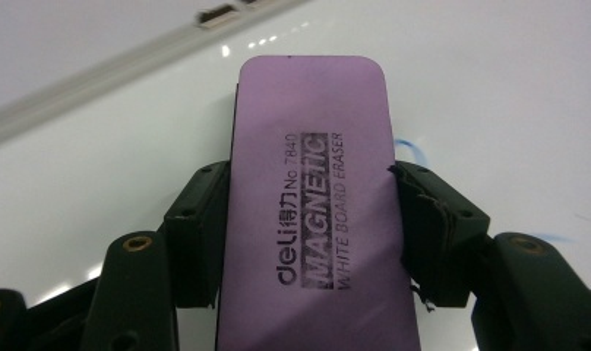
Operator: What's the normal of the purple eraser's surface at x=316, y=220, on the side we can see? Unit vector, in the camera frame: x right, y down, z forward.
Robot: (0.03, -0.37, -0.93)
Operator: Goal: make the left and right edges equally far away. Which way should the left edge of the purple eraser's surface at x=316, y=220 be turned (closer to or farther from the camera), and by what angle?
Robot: Turn it farther from the camera by 5 degrees
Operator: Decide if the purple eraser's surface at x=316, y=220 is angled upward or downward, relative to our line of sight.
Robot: Up
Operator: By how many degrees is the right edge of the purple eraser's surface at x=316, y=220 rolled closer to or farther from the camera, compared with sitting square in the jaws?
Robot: Closer by 1 degree
